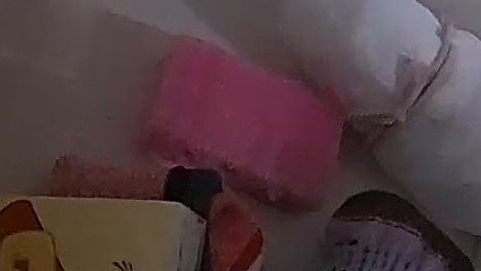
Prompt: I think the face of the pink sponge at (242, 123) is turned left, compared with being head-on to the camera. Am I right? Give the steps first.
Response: Normal (right, down, forward): [0.33, -0.39, -0.86]
Result: no

